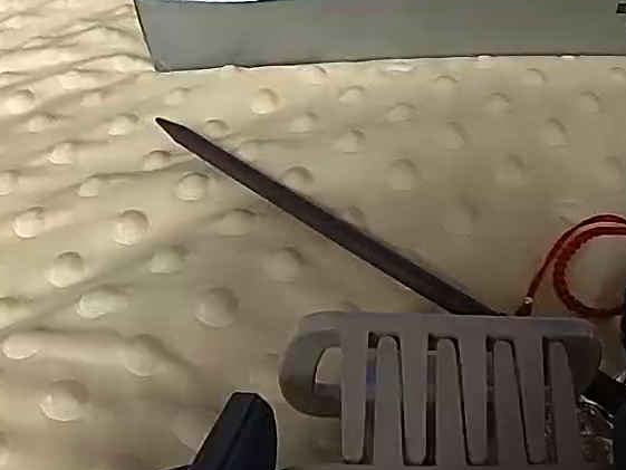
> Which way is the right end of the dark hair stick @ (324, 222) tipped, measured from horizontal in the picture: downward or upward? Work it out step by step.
Ends: right (492, 323); left (157, 118)
Result: down
